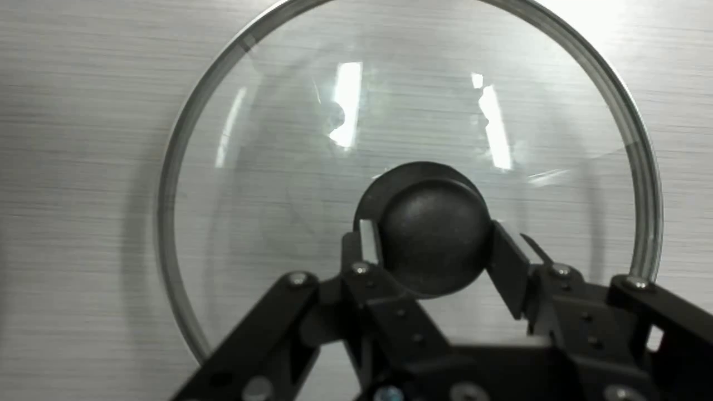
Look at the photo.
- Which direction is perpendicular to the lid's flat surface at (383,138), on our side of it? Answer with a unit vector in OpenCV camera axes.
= (0.06, 0.10, -0.99)
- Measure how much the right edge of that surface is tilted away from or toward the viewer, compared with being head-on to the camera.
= 7 degrees away from the viewer
